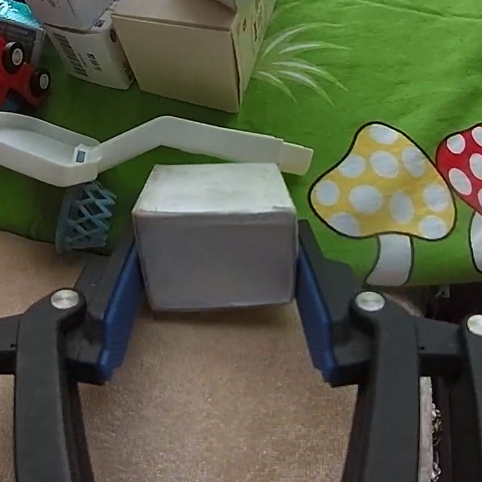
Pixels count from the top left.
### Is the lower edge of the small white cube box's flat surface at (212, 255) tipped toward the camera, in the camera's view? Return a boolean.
False

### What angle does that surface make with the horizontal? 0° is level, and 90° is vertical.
41°.

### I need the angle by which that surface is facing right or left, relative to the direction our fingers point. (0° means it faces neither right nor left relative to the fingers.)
Left by 1°.

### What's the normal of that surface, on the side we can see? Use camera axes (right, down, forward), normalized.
x=0.04, y=0.44, z=-0.89

